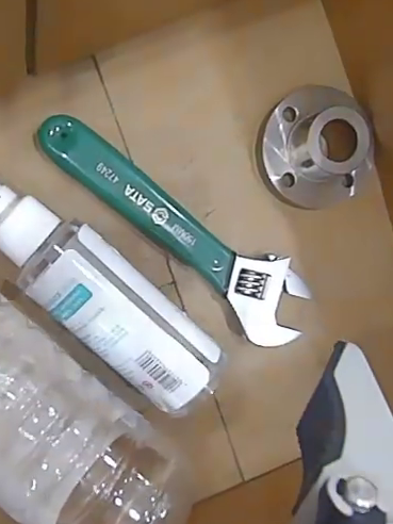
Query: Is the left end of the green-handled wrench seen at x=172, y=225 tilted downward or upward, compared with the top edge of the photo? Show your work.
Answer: Ends: left x=42, y=123; right x=304, y=331
Result: upward
